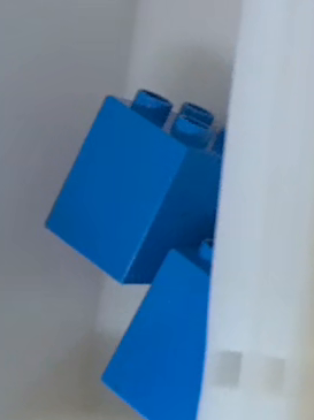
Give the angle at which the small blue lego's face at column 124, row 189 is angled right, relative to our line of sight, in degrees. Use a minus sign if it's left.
-43
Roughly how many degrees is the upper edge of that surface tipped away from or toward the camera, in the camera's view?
8 deg away.
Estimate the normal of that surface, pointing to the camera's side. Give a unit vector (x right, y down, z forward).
[-0.66, -0.08, -0.75]
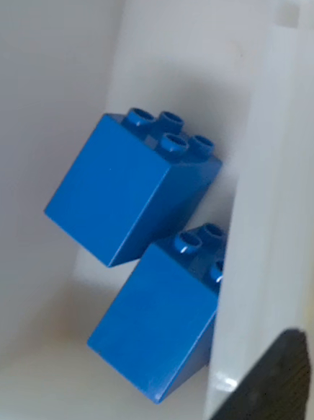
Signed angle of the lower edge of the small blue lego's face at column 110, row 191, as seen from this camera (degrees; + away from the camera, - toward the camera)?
4
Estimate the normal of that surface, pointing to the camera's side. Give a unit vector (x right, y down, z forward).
[-0.56, 0.09, -0.83]
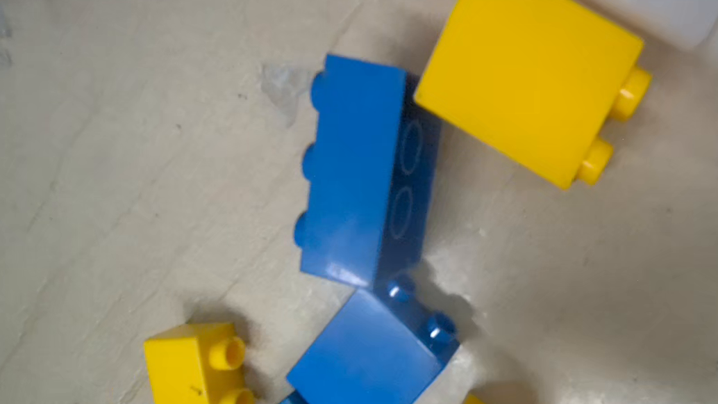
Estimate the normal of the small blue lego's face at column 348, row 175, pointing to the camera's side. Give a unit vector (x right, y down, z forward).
[-0.43, 0.09, -0.90]
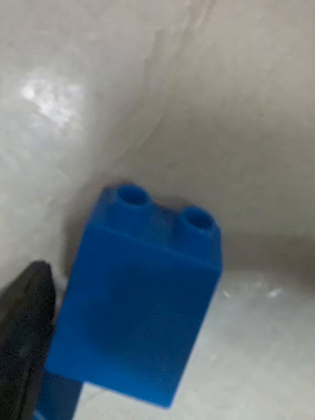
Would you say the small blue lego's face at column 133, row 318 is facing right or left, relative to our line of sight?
Left.
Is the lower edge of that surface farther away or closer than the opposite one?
Farther away.
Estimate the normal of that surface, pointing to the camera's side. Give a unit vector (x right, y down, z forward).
[-0.09, 0.45, -0.89]
